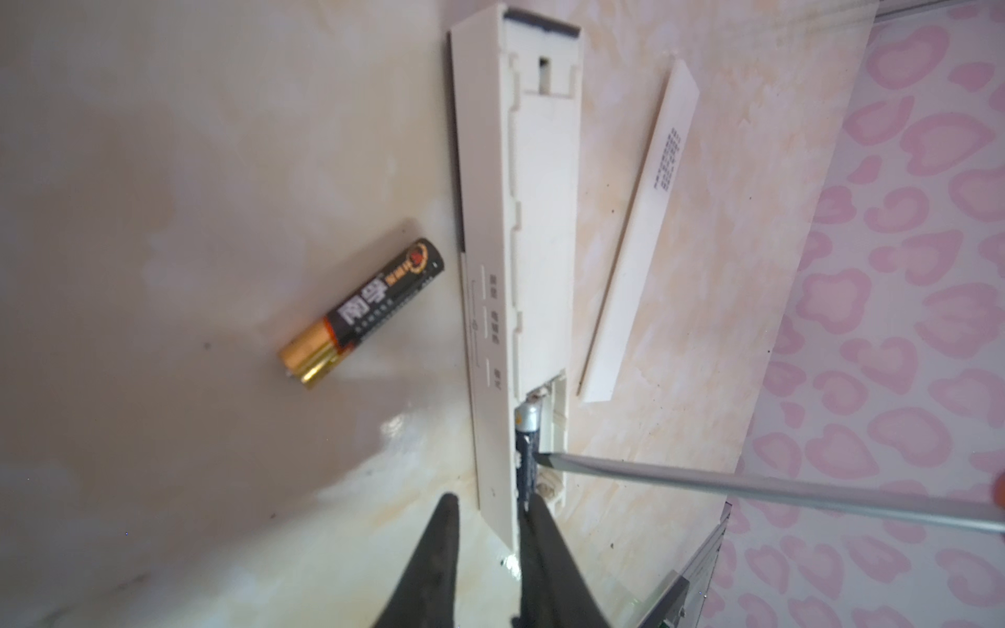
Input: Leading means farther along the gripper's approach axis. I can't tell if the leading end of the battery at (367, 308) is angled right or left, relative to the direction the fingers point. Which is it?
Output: right
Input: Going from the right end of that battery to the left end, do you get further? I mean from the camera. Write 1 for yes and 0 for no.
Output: 0
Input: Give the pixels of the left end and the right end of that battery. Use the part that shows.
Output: (290, 376) and (435, 248)
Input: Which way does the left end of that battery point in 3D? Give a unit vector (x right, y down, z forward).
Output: [-0.64, 0.66, -0.40]
